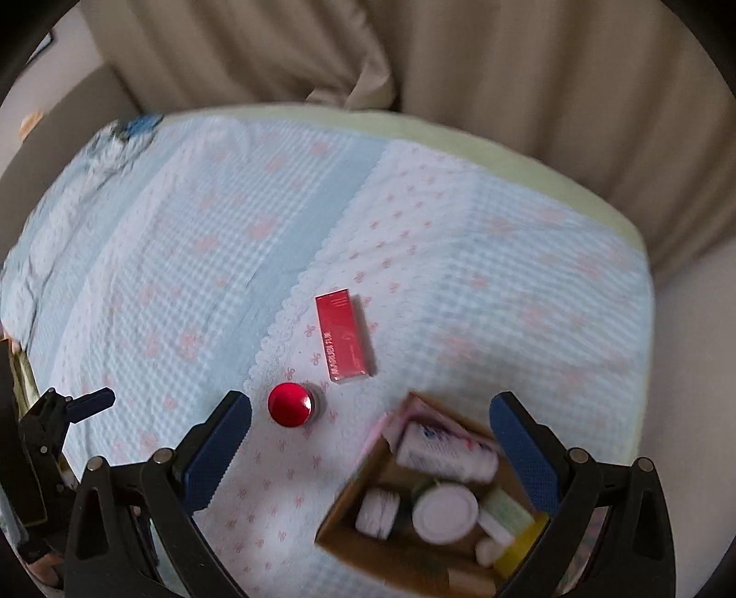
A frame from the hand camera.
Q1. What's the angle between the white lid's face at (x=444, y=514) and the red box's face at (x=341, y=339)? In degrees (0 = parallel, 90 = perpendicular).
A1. 3°.

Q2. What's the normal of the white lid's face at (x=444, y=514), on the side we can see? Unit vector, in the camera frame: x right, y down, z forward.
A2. [-0.06, -0.38, -0.92]

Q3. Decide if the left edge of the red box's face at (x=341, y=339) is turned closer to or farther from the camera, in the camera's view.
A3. Farther from the camera.

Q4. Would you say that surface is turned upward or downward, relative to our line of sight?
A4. Upward.

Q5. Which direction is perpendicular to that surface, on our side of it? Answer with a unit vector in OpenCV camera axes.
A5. [-0.11, -0.38, -0.92]

